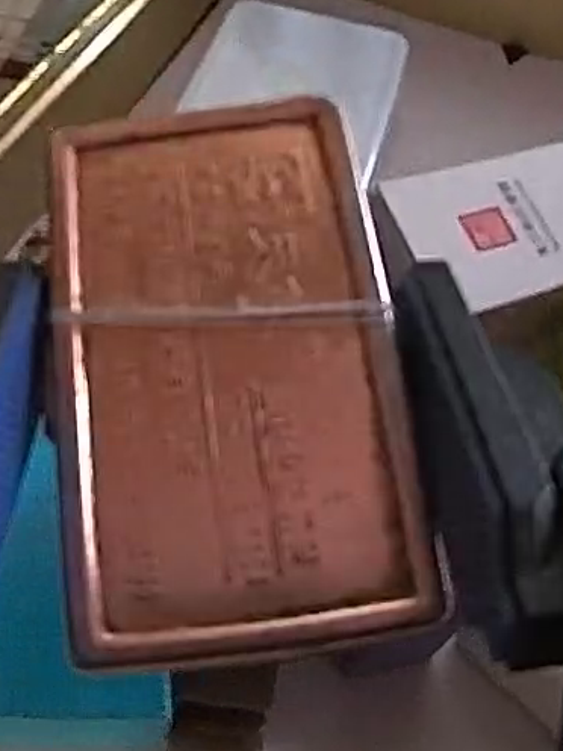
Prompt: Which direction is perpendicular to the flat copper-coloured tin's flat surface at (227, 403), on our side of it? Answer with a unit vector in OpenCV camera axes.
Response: [-0.01, -0.36, -0.93]

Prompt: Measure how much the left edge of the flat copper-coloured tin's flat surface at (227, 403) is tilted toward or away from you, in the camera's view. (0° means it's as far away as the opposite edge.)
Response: 4° away

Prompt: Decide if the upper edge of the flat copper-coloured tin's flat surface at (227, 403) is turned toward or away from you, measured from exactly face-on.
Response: away

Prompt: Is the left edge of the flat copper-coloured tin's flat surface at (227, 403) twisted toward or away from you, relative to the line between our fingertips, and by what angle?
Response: 5° away

